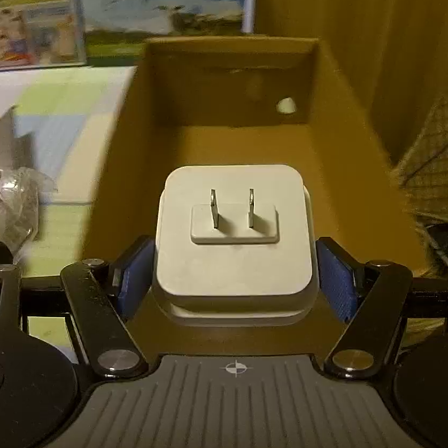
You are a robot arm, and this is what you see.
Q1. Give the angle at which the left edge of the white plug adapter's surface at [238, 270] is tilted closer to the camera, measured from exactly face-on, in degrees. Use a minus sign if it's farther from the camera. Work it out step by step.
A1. Normal (right, down, forward): x=-0.06, y=-0.49, z=-0.87
Result: -2

